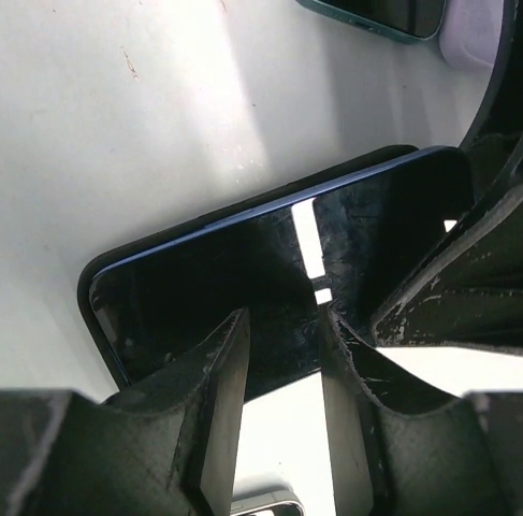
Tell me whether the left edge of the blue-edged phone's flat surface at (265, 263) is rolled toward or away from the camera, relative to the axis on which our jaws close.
toward
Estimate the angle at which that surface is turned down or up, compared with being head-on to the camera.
down by 16°
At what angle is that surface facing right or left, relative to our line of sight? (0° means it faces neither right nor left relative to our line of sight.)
right by 17°
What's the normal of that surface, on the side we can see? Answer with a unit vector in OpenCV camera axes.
x=0.27, y=0.25, z=-0.93
